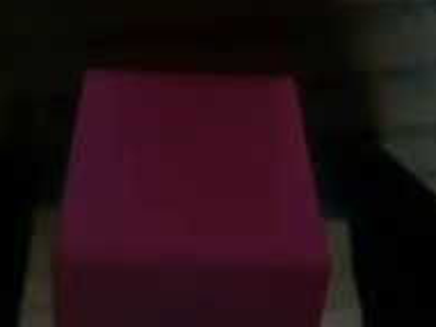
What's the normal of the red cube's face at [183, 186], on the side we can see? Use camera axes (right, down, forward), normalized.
[0.06, -0.71, -0.70]

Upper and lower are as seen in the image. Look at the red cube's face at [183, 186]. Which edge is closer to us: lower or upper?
The lower edge

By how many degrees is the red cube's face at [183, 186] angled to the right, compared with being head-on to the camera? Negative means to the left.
3

